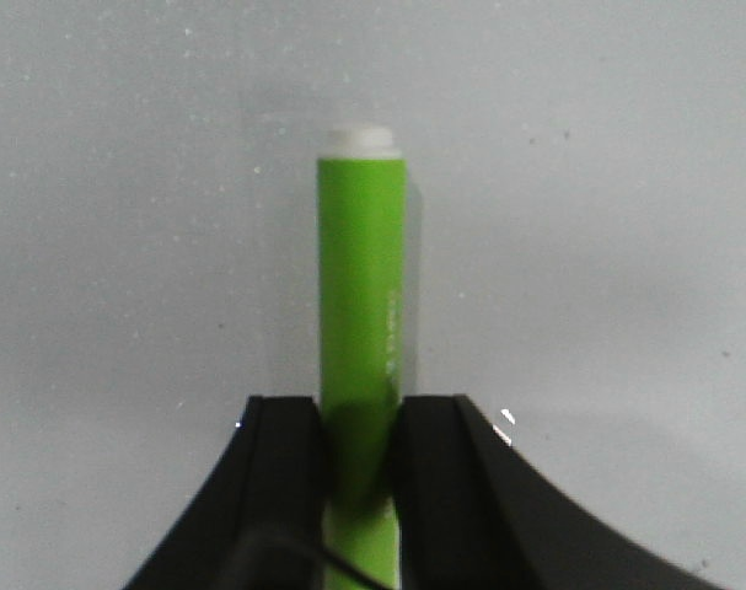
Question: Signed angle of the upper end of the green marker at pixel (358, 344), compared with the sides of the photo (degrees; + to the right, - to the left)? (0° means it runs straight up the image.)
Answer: 1

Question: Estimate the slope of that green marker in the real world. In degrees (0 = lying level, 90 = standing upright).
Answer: 2 deg

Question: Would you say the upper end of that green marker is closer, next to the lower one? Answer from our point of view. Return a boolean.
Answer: True

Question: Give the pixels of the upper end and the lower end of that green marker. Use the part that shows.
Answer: (362, 125) and (354, 584)

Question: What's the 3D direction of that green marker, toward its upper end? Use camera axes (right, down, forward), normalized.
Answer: x=0.02, y=-0.96, z=-0.27

